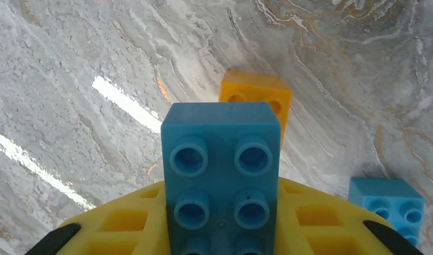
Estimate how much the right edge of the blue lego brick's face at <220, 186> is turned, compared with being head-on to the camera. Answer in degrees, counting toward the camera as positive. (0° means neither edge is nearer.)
0
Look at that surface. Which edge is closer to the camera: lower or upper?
upper
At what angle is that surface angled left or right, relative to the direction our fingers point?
1 degree left
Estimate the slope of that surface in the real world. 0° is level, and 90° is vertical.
5 degrees
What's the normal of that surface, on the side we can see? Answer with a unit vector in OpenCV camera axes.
(-0.02, 0.29, -0.96)
